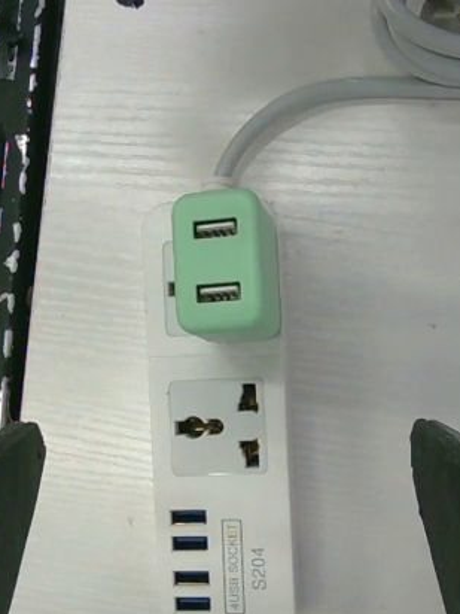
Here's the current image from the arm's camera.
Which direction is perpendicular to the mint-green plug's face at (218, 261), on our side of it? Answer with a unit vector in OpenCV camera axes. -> x=-0.15, y=-0.11, z=-0.98
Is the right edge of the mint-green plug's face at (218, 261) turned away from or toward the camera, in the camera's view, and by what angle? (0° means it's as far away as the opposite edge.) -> Toward the camera by 10°.
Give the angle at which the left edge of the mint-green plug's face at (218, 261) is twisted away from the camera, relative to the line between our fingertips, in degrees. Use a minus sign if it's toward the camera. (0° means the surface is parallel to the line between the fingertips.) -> 9
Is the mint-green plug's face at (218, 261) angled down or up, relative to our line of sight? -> Up.
